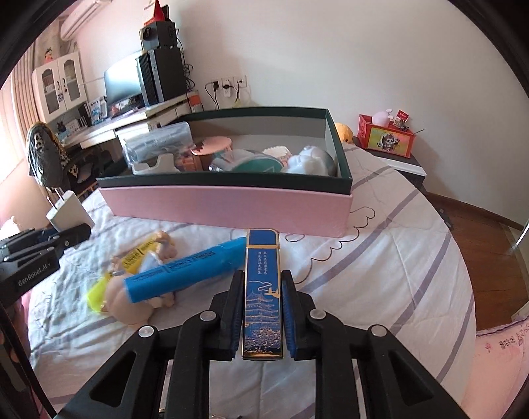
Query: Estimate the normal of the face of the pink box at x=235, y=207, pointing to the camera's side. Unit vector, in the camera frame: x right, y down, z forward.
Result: [-0.19, 0.63, -0.75]
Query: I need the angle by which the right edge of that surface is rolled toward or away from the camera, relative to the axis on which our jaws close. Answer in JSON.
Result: {"direction": "toward", "degrees": 12}
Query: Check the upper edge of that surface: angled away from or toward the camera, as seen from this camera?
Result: toward
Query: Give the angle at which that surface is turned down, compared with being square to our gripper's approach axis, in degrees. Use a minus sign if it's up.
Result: 30
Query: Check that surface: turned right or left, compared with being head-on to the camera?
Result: left
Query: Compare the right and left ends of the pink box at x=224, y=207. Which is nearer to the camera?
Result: the right end
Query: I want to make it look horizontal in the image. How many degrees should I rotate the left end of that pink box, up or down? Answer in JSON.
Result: {"turn": "down", "degrees": 4}
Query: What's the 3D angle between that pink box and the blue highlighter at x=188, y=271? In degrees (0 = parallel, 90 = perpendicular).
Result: 54 degrees
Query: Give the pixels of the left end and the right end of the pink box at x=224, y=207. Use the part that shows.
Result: x=99, y=200 and x=350, y=219
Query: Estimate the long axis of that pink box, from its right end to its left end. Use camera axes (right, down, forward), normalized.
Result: [-0.98, -0.09, 0.17]
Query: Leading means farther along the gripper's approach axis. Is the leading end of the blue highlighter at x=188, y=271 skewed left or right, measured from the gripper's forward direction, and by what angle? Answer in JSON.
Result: {"direction": "right", "degrees": 49}
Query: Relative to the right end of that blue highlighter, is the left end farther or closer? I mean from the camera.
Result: closer
